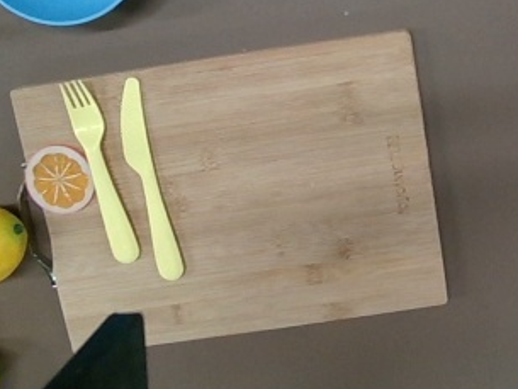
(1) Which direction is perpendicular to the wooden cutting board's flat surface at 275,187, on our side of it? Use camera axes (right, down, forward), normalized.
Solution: [-0.16, 0.32, -0.93]
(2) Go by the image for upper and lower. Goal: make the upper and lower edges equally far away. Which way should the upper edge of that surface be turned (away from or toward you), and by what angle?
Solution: turn it away from me by 18 deg
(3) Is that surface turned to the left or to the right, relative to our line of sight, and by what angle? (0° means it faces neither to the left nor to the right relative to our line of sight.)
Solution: to the left by 8 deg
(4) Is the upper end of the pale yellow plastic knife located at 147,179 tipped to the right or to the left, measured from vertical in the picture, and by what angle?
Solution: to the left by 15 deg
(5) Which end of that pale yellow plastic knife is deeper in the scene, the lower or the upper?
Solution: the lower end
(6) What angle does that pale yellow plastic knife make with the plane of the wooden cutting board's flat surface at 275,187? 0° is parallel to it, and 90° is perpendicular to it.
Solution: 1 deg
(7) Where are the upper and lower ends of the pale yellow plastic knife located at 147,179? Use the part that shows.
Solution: 122,79 and 174,279
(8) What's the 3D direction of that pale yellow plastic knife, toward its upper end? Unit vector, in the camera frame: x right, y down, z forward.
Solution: [-0.23, -0.94, -0.27]
